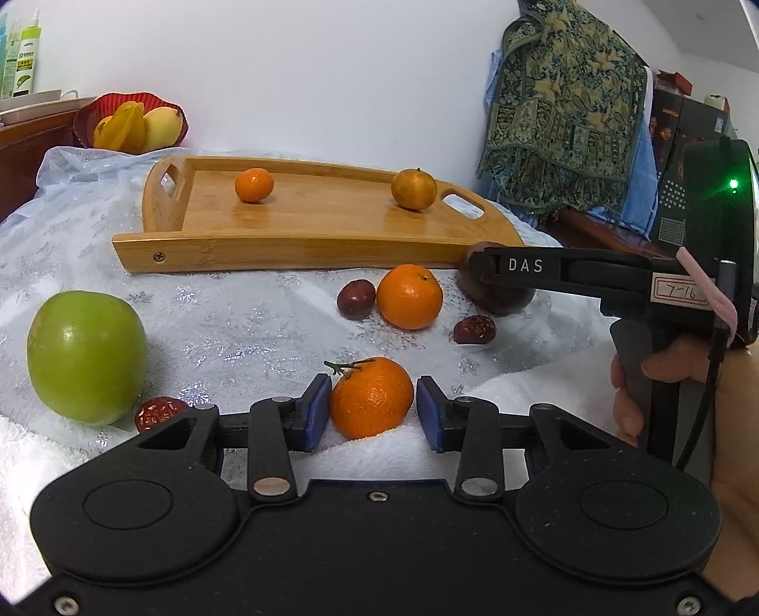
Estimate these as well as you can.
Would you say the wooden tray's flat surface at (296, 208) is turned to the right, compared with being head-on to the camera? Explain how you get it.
Normal (right, down, forward): [0.22, -0.83, -0.51]
Result: yes
